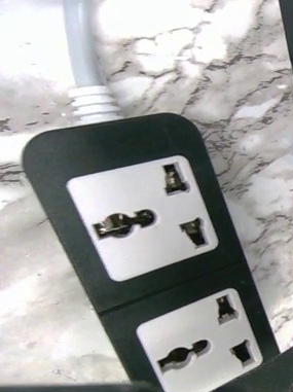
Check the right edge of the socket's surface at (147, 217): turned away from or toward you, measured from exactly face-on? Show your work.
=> Normal (right, down, forward): (0.16, 0.00, -0.99)
Result: Away from me.
